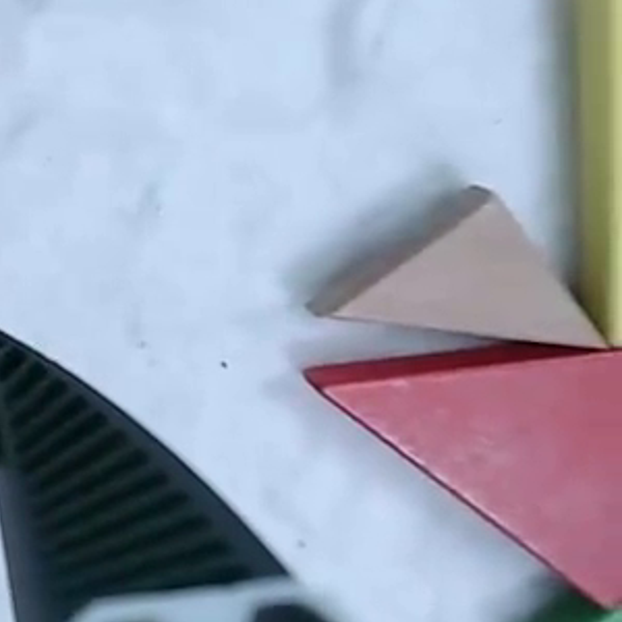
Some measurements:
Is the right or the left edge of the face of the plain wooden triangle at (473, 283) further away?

Right.

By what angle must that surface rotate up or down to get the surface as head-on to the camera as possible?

Turn it 18 degrees up.

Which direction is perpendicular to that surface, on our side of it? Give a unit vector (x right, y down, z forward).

x=0.29, y=0.31, z=-0.90

